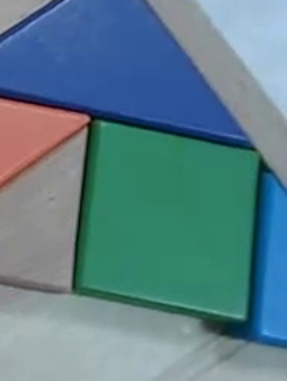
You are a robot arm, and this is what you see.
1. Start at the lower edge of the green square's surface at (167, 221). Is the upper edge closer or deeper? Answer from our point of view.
deeper
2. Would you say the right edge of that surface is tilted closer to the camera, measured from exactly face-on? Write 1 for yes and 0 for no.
0
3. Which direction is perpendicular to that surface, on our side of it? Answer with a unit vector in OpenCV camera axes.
(0.50, -0.17, -0.85)
